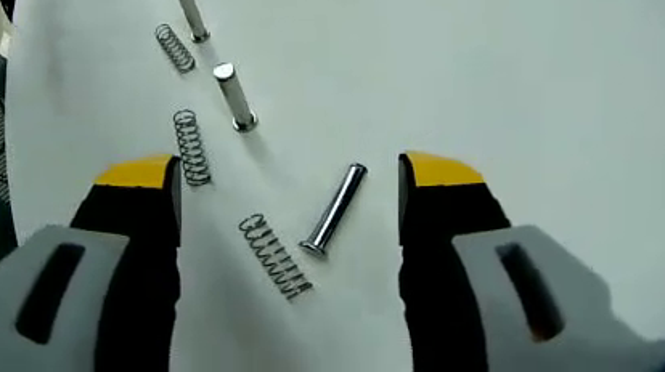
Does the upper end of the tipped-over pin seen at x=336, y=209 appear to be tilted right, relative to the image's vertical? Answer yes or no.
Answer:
Yes.
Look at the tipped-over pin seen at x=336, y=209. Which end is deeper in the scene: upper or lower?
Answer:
The upper end.
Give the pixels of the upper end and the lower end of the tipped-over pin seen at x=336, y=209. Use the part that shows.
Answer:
x=361, y=163 and x=310, y=253
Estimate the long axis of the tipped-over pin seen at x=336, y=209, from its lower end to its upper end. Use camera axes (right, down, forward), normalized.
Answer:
(0.44, -0.83, 0.35)
